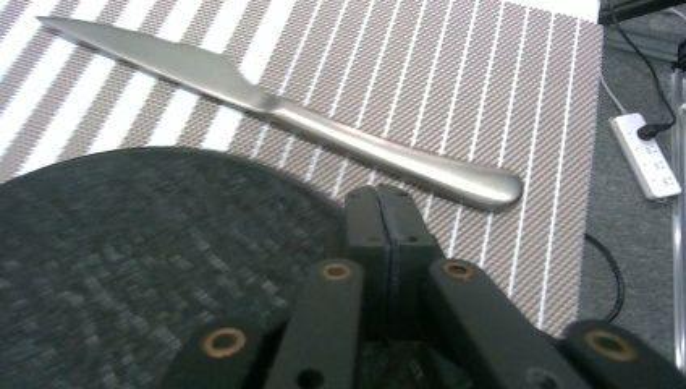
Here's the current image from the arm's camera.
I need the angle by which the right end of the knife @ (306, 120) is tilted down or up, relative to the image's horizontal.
23° down
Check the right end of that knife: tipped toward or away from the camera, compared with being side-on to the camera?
toward
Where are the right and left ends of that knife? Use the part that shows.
(514, 210) and (40, 7)
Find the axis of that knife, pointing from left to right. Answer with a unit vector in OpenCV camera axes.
[0.91, 0.41, -0.11]
